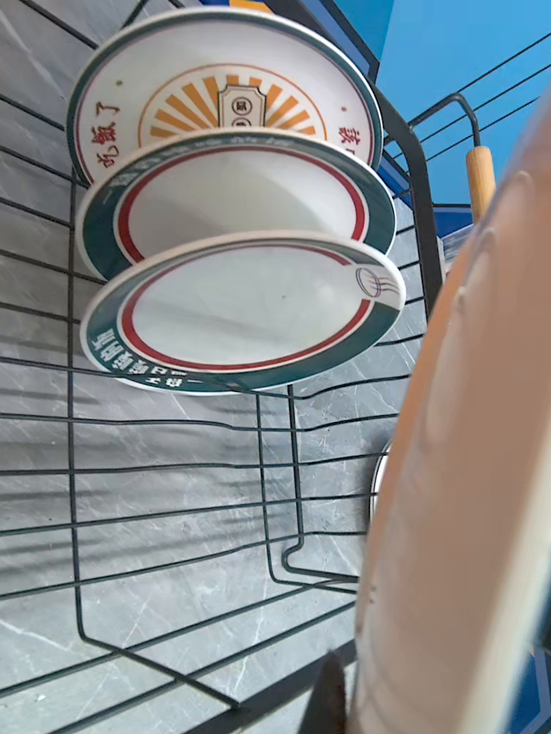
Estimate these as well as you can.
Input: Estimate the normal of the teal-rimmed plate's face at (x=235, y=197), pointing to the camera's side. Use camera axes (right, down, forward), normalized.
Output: (0.15, 0.90, -0.40)
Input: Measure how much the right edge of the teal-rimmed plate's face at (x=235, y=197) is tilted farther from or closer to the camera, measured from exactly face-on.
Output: Farther by 8 deg.
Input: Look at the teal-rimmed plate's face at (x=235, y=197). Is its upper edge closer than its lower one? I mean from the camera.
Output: Yes.
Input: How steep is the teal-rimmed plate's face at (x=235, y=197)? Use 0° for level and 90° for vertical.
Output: 80 deg.
